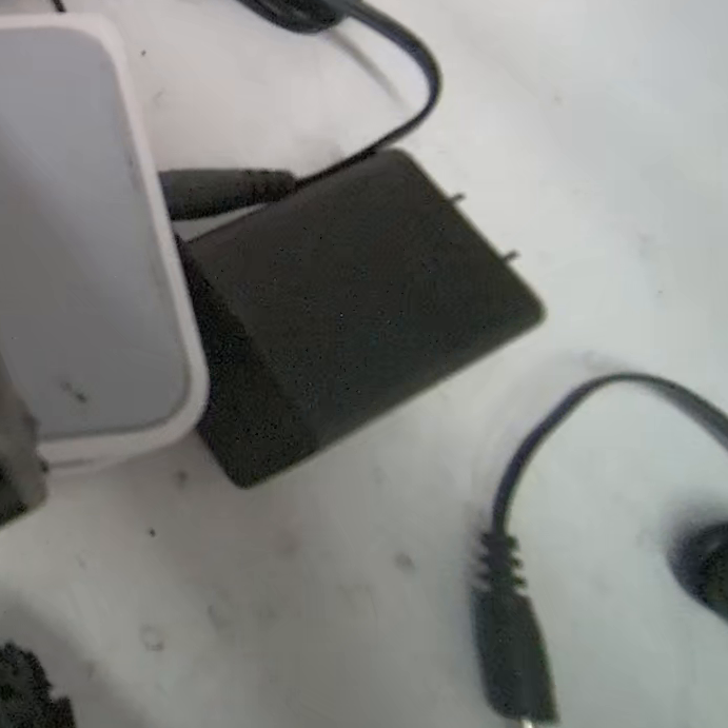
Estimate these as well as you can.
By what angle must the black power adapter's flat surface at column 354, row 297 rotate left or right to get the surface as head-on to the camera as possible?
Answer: Turn it left by 37 deg
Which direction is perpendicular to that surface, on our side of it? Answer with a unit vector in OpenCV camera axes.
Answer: [0.56, -0.32, -0.76]
